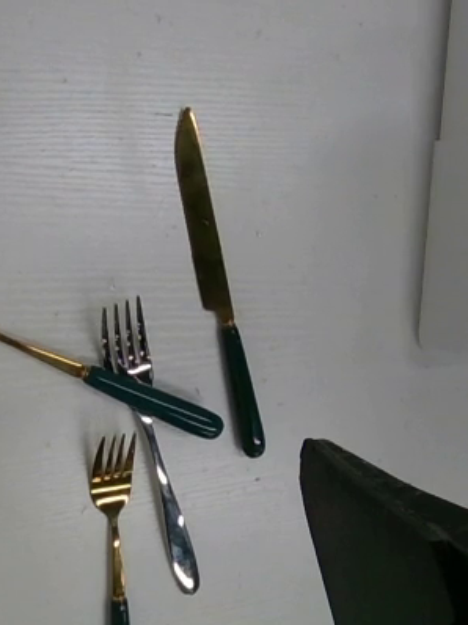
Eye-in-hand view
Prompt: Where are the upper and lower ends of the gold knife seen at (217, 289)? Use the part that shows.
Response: (174, 111) and (257, 456)

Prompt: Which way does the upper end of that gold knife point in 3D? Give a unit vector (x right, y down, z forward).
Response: (-0.23, -0.95, -0.20)

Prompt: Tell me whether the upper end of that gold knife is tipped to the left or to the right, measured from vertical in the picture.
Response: Left

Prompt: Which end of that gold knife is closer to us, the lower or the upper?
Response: Upper

